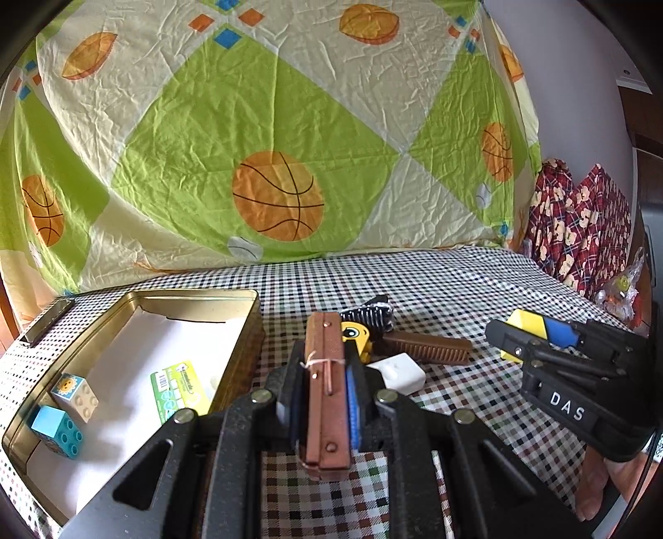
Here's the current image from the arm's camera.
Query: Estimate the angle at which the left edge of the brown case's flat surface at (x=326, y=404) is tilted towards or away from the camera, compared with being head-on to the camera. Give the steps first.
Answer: Normal (right, down, forward): [0.05, -0.83, -0.56]
Result: 3 degrees towards
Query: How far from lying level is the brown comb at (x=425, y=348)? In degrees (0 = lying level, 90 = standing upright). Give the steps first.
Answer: Ends: right (x=470, y=355); left (x=378, y=339)
Axis, left to right (right, down, forward): [0.95, 0.15, -0.27]
Up: [0.01, -0.92, -0.38]
Result: 1 degree
